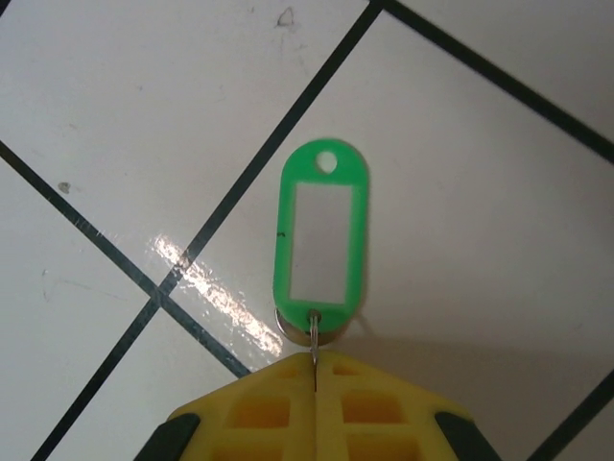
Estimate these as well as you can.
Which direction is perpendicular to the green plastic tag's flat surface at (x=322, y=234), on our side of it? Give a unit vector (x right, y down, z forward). x=-0.20, y=-0.01, z=-0.98
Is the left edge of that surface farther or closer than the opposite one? farther
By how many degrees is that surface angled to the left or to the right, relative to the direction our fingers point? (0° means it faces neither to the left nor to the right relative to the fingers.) 12° left
